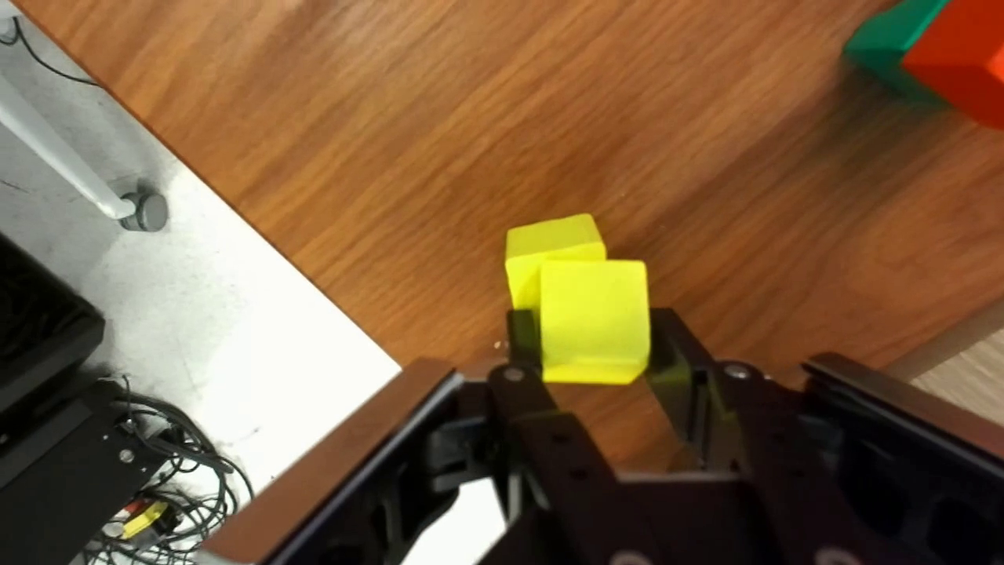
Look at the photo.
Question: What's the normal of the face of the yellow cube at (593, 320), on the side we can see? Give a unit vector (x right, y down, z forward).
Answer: [0.01, -0.30, -0.95]

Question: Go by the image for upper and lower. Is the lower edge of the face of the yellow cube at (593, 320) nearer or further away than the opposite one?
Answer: Nearer

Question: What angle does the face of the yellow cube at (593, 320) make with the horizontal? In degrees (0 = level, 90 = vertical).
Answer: 41 degrees

